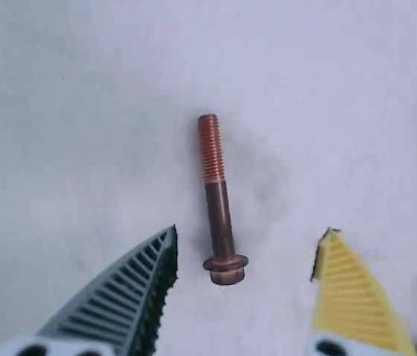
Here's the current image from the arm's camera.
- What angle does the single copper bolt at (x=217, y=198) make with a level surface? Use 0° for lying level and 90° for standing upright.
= 3 deg.
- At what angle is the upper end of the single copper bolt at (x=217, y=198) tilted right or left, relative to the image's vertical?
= Left by 8 deg.
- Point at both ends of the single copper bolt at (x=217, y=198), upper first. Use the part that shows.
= (x=205, y=114) and (x=229, y=285)
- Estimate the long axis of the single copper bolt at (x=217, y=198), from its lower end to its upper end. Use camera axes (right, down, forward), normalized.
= [-0.14, -0.99, -0.03]
